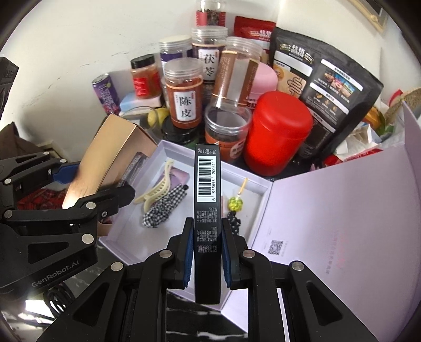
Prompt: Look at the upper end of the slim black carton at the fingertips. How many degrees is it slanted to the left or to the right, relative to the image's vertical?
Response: 0 degrees

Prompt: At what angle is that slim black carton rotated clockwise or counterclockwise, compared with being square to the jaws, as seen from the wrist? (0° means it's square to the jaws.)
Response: CCW by 1 degree

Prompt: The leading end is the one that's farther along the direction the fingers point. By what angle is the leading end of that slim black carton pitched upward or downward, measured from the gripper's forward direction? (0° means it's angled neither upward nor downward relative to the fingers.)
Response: up by 63 degrees

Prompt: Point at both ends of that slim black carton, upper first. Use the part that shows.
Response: (207, 143) and (208, 304)

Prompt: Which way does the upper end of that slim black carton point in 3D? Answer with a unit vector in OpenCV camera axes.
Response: x=-0.01, y=-0.96, z=0.26

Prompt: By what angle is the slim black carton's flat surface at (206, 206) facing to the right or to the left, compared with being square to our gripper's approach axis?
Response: left by 2 degrees

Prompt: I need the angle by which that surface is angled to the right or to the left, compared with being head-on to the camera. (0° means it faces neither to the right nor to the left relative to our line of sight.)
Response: left by 2 degrees

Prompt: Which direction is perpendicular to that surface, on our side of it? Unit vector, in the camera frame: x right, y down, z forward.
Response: x=-0.01, y=-0.27, z=-0.96

